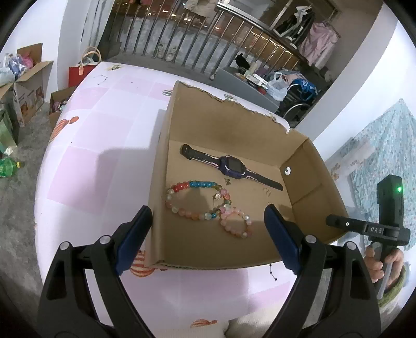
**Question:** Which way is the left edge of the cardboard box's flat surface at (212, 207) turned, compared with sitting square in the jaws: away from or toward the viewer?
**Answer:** toward

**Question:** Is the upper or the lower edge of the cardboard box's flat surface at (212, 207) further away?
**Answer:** upper

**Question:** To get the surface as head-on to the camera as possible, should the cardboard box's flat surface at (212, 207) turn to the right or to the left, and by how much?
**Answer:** turn it 27 degrees left

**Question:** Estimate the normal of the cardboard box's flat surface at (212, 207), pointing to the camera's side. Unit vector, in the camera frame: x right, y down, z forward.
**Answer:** x=0.40, y=-0.55, z=-0.73

